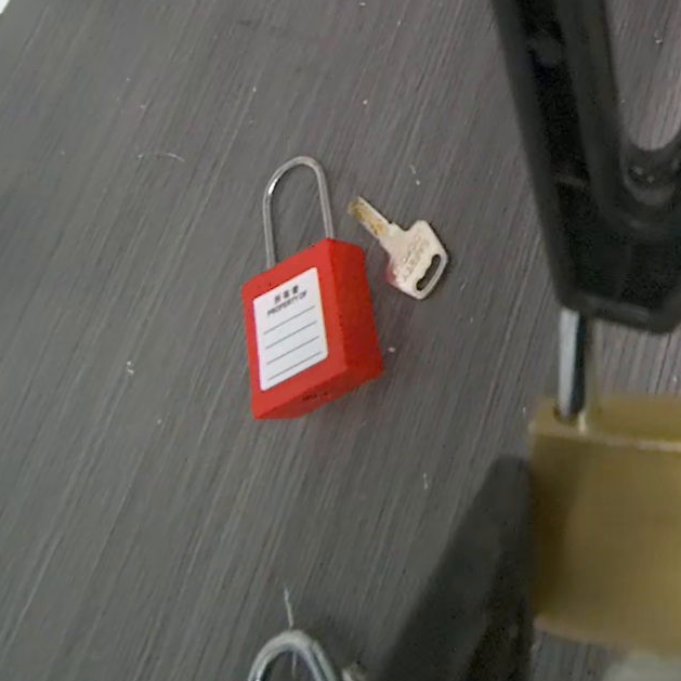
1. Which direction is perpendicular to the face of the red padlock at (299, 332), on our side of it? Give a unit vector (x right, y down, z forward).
[-0.65, -0.10, -0.75]
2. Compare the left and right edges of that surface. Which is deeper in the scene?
The left edge.
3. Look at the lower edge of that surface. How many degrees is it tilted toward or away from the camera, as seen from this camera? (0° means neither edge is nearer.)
9 degrees toward the camera.
